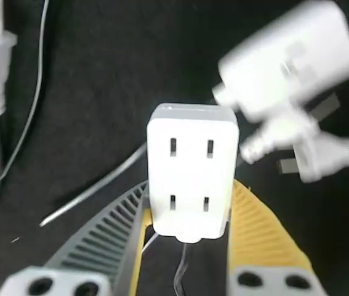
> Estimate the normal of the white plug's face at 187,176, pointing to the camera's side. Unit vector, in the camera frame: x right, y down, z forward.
x=-0.06, y=0.46, z=-0.89
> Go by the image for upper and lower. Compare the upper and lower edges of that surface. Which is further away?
lower
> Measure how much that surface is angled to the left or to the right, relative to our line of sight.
1 degree left
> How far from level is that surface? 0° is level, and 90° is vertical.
7 degrees
